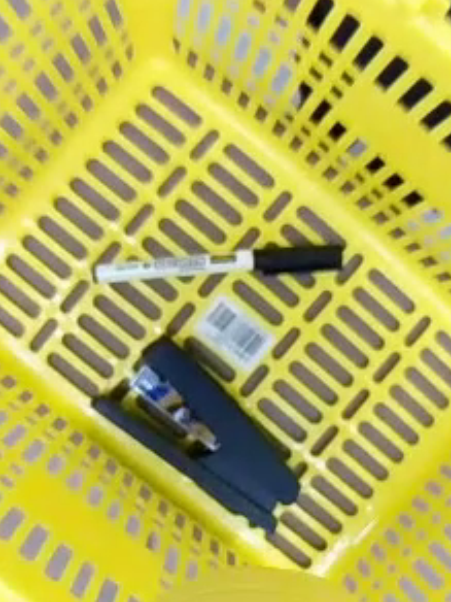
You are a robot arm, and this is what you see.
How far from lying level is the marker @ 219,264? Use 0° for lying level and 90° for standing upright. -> 3°
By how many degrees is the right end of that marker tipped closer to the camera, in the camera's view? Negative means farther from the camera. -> 0
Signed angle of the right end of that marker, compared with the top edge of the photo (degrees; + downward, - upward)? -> -4
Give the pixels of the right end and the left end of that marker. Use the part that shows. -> 343,256 and 95,274
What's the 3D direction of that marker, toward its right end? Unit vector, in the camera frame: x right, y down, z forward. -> x=1.00, y=-0.07, z=0.00
